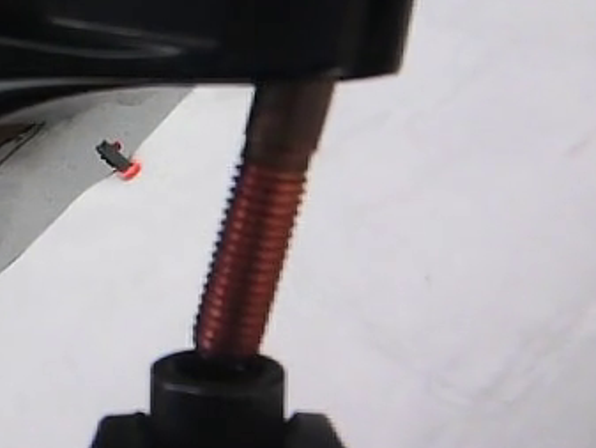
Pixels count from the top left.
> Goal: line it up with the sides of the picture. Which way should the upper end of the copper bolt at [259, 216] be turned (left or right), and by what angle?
Turn it 15 deg left
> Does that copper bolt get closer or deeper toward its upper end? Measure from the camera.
Closer
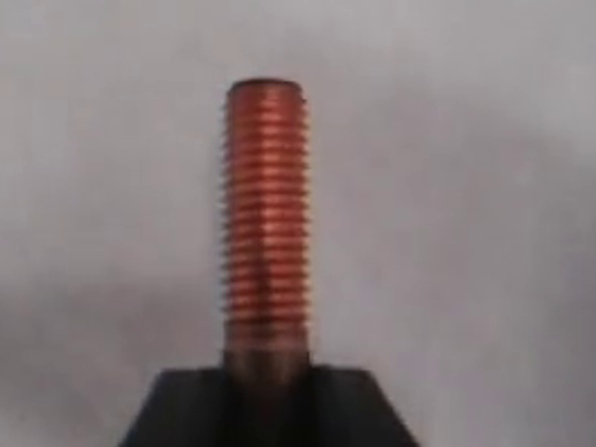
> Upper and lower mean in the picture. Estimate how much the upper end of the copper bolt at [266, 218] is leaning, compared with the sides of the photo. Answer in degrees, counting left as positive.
-2
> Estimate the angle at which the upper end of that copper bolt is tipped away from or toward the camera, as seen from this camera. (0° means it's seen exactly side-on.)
7 deg away
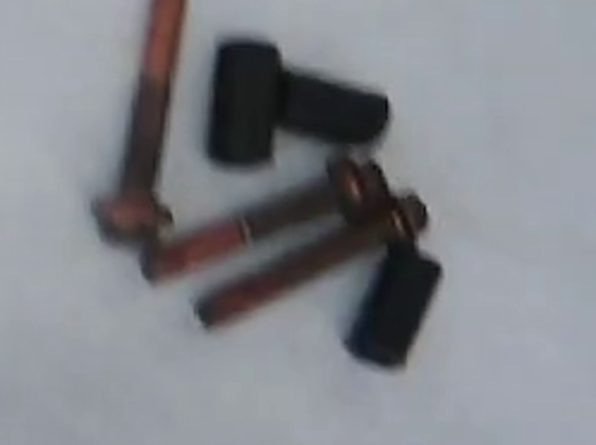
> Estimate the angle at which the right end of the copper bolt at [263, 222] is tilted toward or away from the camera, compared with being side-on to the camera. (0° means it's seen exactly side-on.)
23 deg away
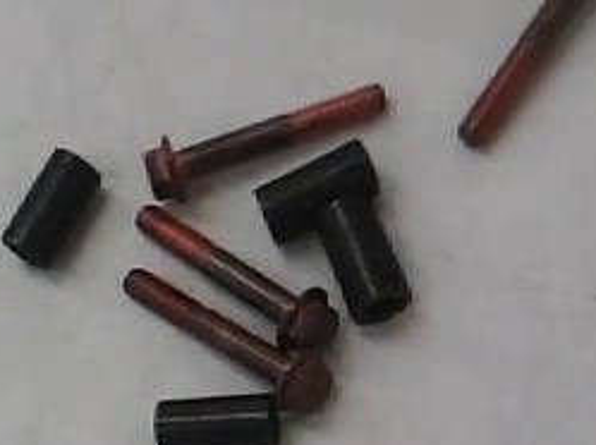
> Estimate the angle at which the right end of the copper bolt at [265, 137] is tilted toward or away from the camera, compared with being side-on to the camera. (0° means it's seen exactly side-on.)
1 deg away
